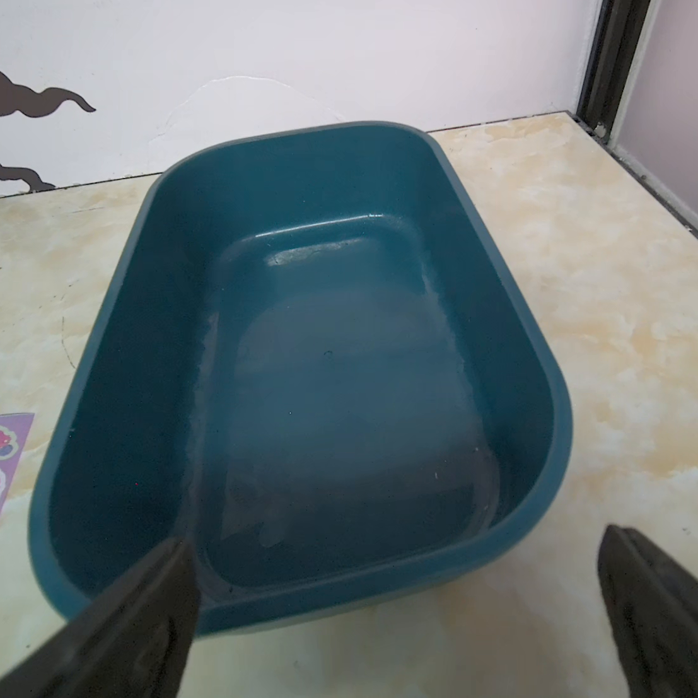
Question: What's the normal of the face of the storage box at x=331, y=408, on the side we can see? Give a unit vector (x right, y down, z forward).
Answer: (-0.16, -0.63, -0.76)

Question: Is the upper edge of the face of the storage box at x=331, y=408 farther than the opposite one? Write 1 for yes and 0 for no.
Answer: 1

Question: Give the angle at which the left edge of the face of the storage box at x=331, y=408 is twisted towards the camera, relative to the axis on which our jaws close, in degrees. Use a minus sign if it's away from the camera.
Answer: -4

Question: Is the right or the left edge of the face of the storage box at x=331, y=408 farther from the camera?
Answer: left

